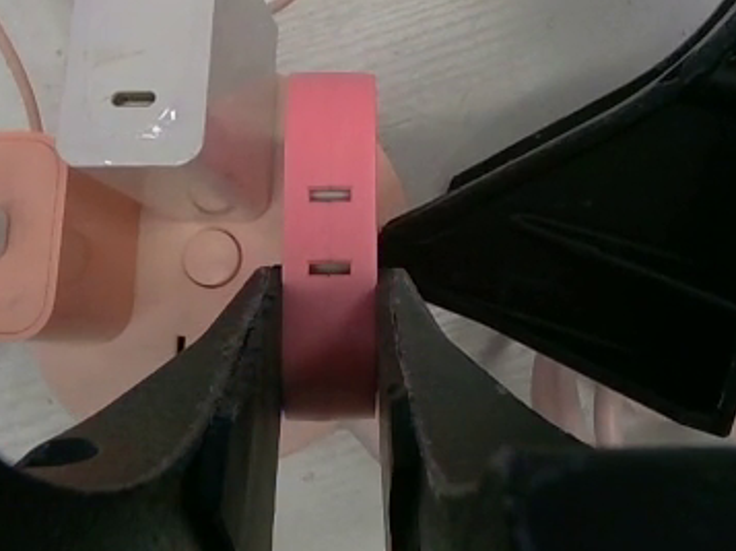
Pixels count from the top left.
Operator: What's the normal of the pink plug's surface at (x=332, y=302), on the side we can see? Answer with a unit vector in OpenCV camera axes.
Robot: [0.01, 0.29, -0.96]
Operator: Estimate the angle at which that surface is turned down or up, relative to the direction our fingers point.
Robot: 40° up
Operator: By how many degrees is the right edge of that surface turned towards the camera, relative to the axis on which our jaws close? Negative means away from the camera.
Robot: 0
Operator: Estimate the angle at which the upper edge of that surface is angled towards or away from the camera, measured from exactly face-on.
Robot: 19° towards
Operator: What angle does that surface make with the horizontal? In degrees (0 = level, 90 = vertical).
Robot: 14°
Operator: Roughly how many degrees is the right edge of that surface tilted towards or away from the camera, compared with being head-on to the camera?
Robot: 2° towards
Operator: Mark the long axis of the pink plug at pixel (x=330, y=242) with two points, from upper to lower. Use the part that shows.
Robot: (x=329, y=73) and (x=330, y=419)
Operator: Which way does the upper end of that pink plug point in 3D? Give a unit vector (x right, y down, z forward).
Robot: [0.00, -0.97, -0.26]
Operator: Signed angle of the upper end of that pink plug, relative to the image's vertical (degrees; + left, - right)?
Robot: 0
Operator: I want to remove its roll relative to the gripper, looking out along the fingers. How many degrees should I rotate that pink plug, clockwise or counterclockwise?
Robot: 0°
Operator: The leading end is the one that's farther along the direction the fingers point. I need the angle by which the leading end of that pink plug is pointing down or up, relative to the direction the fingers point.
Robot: 48° up
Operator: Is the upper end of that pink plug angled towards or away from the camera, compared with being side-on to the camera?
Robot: towards
